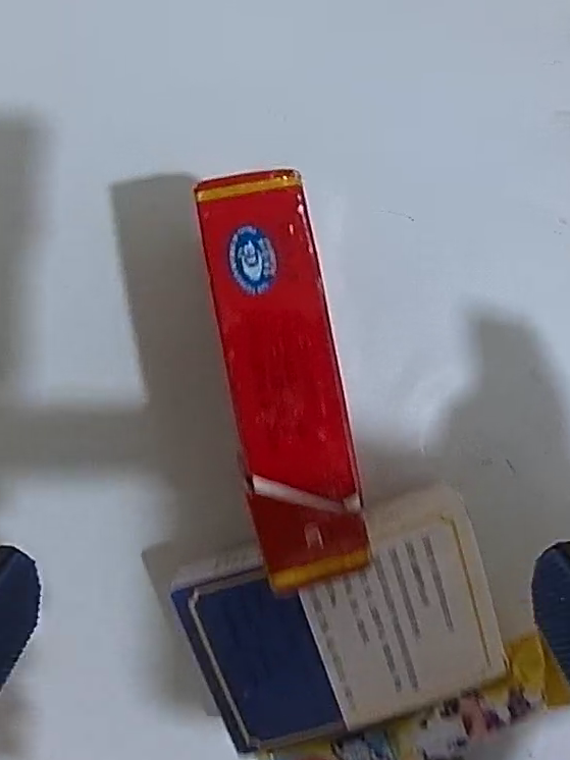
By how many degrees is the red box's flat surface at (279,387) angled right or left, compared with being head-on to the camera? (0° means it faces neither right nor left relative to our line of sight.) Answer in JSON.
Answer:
{"direction": "right", "degrees": 4}
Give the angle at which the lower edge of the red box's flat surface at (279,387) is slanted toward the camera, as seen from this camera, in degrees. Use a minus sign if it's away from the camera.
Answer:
-2
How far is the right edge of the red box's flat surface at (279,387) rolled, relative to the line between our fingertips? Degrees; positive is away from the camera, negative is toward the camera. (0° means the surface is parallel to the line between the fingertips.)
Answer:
4
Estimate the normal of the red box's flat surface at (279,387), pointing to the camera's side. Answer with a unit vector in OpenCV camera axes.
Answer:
(0.08, 0.02, -1.00)
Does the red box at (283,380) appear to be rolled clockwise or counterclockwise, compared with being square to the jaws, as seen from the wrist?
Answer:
counterclockwise
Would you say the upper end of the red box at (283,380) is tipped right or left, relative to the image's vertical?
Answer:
left
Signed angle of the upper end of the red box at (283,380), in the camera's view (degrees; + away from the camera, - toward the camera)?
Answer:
-2
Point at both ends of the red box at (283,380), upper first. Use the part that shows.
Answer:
(246,172) and (319,588)
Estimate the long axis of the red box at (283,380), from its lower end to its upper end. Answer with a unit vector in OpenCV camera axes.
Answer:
(-0.17, -0.98, -0.03)
